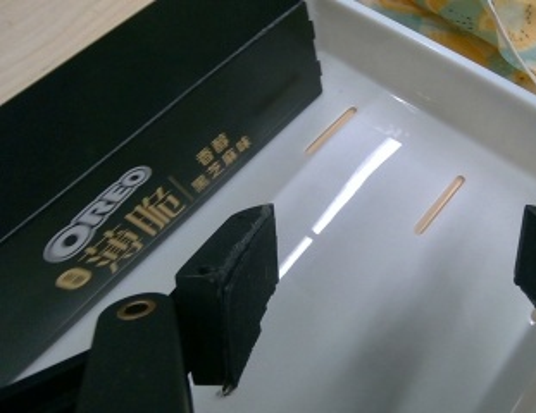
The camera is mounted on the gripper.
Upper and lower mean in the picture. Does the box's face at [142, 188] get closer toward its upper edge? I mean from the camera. Yes.
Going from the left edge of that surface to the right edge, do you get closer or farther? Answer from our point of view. Farther.
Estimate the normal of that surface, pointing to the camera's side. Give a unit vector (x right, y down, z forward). (0.66, 0.58, -0.49)
